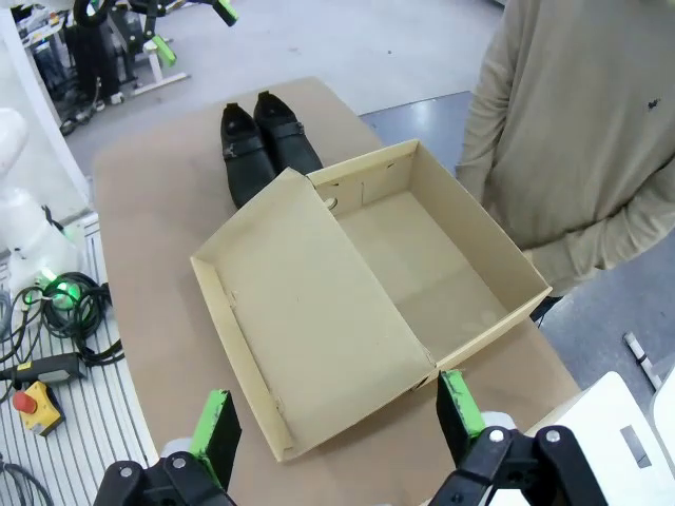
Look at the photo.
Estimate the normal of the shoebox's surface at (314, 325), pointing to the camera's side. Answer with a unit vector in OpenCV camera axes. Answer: (-0.48, -0.24, -0.84)
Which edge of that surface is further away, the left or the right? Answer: The left edge
